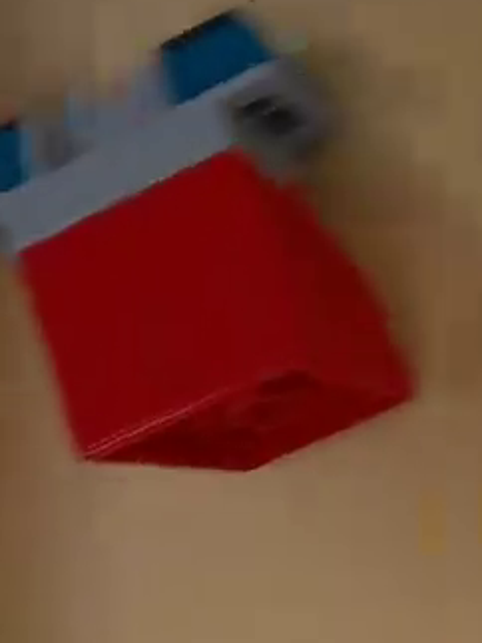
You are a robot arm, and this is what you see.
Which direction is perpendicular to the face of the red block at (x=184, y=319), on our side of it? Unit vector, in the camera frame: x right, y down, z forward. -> (-0.53, -0.31, -0.79)
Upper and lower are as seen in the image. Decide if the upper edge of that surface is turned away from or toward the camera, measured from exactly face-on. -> away
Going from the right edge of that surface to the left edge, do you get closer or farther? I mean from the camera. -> farther
